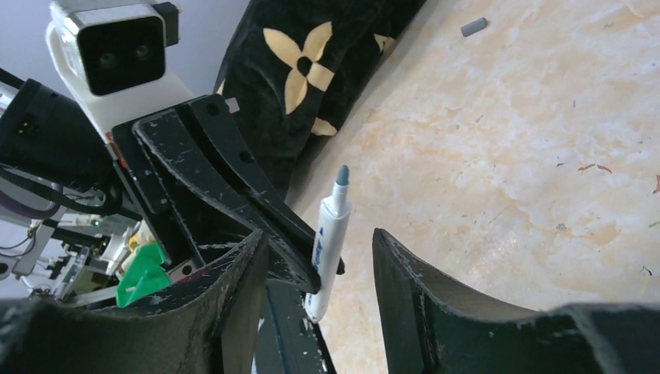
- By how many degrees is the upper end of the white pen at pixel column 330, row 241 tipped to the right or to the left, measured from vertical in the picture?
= 9 degrees to the right
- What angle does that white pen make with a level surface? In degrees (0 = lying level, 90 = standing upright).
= 37 degrees
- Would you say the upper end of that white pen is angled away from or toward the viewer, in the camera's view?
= toward the viewer
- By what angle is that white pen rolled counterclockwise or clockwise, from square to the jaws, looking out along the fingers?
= 5 degrees clockwise
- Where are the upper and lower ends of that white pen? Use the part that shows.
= column 342, row 165 and column 317, row 323
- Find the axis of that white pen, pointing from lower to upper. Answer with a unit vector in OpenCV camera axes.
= x=0.10, y=-0.76, z=-0.64
